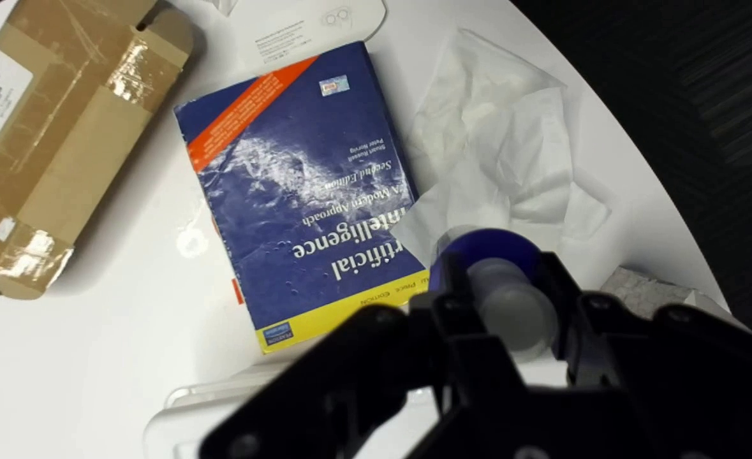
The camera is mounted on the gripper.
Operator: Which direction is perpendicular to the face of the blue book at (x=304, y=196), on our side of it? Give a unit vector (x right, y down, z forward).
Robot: x=-0.05, y=0.03, z=-1.00
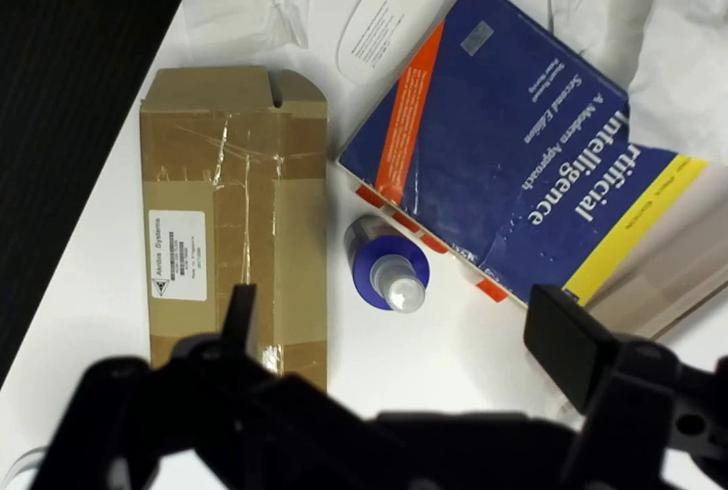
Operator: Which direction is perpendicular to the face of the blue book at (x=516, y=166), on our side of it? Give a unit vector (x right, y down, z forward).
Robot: x=0.09, y=0.13, z=-0.99
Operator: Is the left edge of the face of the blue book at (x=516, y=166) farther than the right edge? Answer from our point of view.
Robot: Nope.
